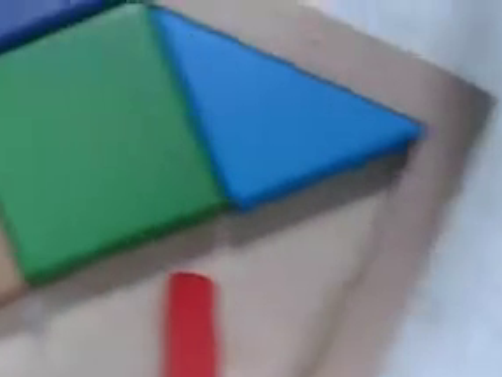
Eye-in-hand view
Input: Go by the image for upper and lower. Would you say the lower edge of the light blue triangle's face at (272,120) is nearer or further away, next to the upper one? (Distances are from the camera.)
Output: nearer
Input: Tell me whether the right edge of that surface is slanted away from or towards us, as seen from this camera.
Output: away from us
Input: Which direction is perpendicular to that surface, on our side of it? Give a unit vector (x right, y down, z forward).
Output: x=0.22, y=-0.28, z=-0.93
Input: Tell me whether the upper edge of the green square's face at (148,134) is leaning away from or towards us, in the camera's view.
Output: away from us
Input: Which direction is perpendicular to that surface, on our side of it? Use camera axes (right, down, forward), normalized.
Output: x=0.21, y=-0.23, z=-0.95
